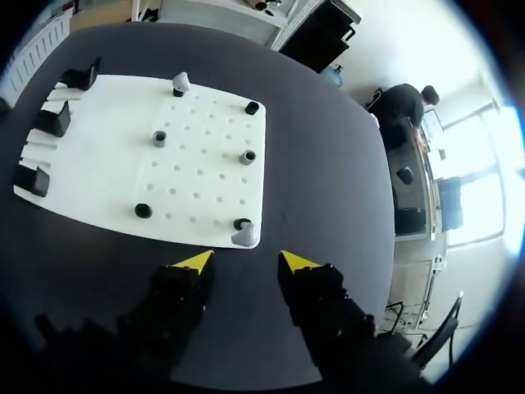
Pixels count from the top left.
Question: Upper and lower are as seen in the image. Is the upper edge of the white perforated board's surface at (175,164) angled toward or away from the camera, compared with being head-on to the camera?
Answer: Away.

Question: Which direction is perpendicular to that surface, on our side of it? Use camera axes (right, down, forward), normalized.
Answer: (0.47, -0.18, -0.87)

